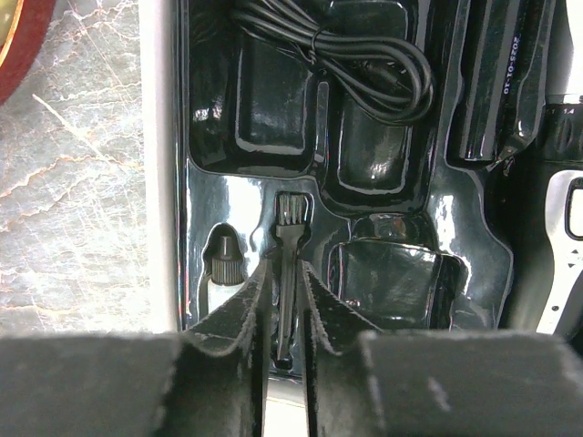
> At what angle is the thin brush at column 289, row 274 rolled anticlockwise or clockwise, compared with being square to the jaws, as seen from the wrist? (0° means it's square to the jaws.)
Clockwise by 4°
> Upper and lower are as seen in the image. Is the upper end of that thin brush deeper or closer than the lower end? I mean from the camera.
Closer
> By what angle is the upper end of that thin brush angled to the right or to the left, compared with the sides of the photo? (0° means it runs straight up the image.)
To the right by 3°
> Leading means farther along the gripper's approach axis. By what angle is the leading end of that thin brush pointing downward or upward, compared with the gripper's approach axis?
Upward by 53°
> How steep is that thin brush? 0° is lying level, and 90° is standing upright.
0°
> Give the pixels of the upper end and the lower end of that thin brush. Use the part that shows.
column 293, row 193 and column 283, row 360
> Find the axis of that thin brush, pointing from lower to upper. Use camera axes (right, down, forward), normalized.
(0.06, -0.97, -0.22)
